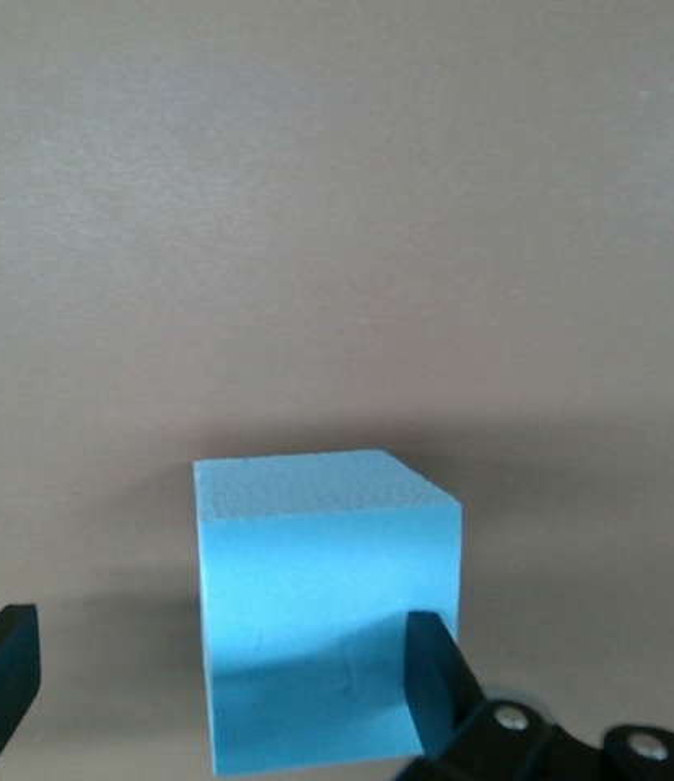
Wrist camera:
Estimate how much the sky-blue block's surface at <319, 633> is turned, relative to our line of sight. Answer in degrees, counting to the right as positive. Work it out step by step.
Normal (right, down, forward): x=0.22, y=0.12, z=-0.97
Result: 12
